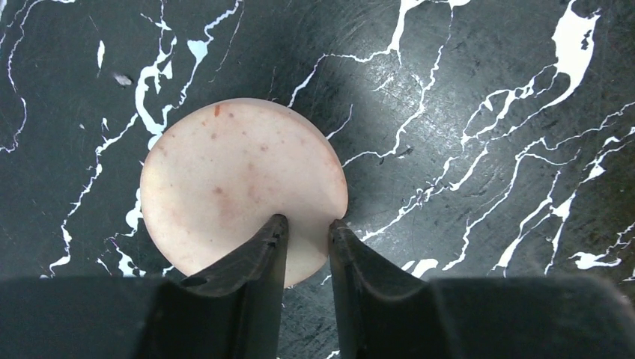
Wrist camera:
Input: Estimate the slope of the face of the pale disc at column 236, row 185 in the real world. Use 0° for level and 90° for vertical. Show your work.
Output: Normal (right, down, forward): (-0.02, 0.37, -0.93)
Up: (-0.02, 0.38, -0.92)
Result: 0°
